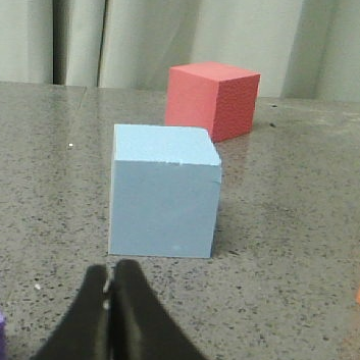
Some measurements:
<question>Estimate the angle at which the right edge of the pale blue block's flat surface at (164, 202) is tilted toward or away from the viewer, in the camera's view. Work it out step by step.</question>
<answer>Normal (right, down, forward): (0.11, 0.44, -0.89)
Result: 5° away.</answer>
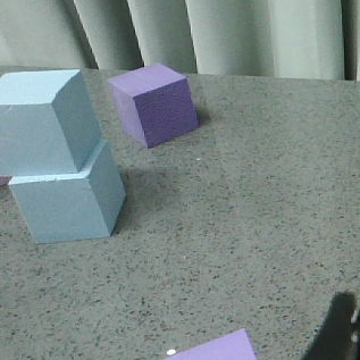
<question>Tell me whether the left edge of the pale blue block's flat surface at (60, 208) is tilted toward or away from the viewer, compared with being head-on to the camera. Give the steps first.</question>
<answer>Normal (right, down, forward): (-0.14, 0.55, -0.82)
Result: Away.</answer>
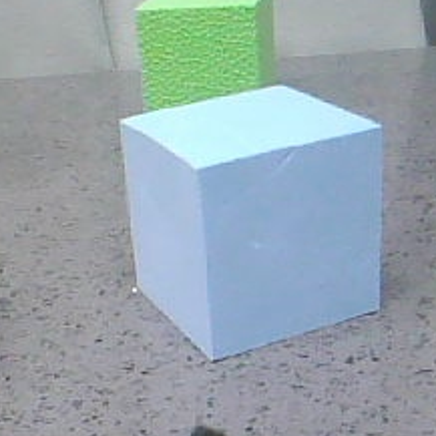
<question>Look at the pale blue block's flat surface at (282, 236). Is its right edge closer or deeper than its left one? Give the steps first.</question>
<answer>Normal (right, down, forward): (0.43, 0.31, -0.84)
Result: Deeper.</answer>
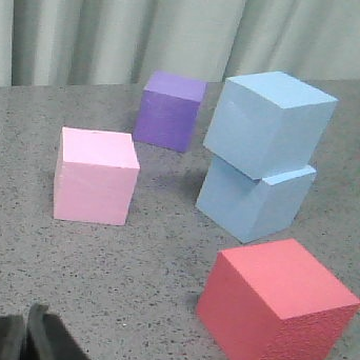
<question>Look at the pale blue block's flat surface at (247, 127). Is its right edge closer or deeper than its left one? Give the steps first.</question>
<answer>Normal (right, down, forward): (-0.73, 0.16, -0.67)
Result: Closer.</answer>
